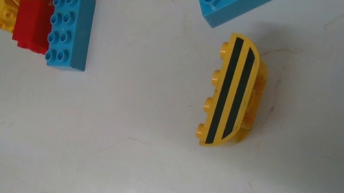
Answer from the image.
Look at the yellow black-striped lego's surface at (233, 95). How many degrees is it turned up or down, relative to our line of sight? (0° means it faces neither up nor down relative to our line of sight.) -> Up by 10 degrees
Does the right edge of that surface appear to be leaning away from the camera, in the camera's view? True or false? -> False
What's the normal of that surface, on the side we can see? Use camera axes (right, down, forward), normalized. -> [-0.41, -0.17, -0.89]
